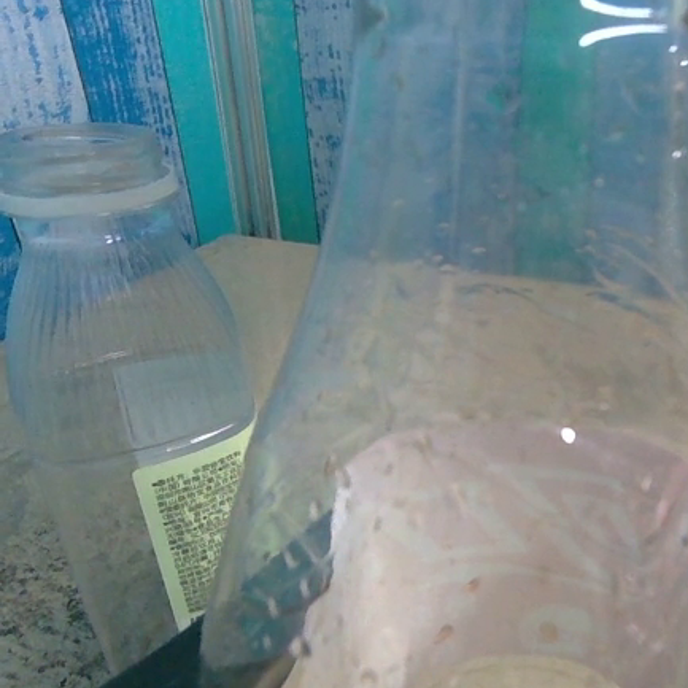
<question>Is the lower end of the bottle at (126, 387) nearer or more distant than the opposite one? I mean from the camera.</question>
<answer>More distant</answer>
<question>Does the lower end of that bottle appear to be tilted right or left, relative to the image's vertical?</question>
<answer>Right</answer>
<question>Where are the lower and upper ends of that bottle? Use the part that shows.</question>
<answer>(166, 653) and (89, 123)</answer>
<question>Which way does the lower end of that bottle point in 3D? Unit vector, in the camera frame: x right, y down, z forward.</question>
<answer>(0.03, 0.95, 0.32)</answer>
